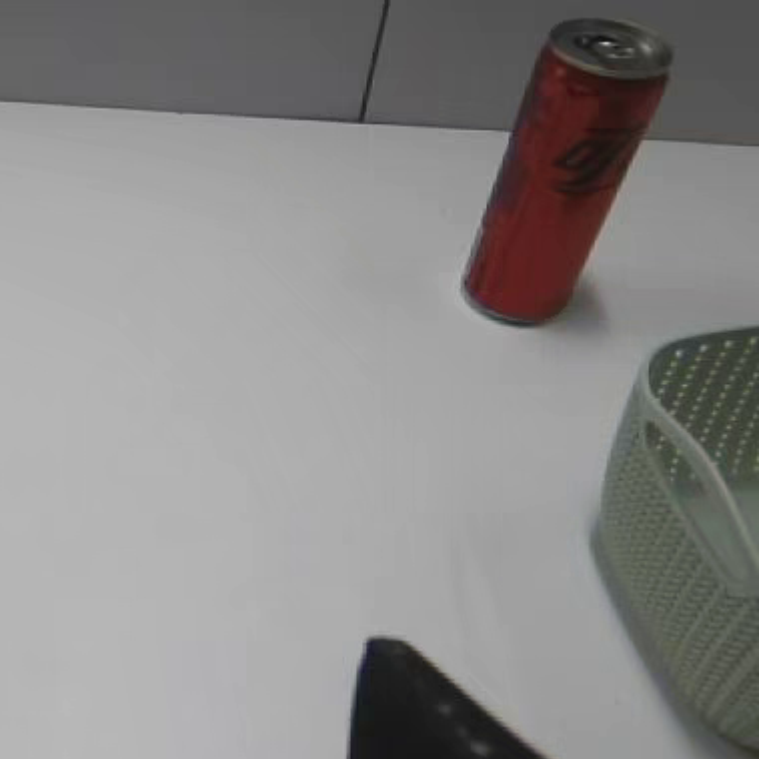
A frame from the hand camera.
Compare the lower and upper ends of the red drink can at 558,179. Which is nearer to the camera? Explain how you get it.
Ends: lower 497,319; upper 626,23
Axis, upper to lower (right, down, forward): (-0.21, 0.68, 0.70)
Result: upper
